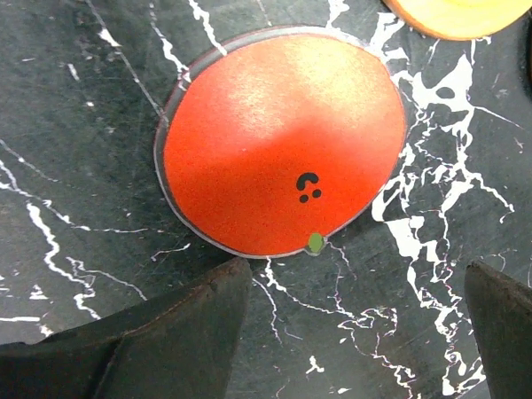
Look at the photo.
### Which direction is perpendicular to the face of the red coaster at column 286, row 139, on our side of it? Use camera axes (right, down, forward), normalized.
[0.20, 0.45, -0.87]

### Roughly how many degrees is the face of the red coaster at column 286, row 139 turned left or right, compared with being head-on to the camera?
Right by 15°.

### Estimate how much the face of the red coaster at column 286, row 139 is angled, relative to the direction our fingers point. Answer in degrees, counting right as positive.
25

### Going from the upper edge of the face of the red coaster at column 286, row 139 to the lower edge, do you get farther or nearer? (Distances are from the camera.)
Farther.

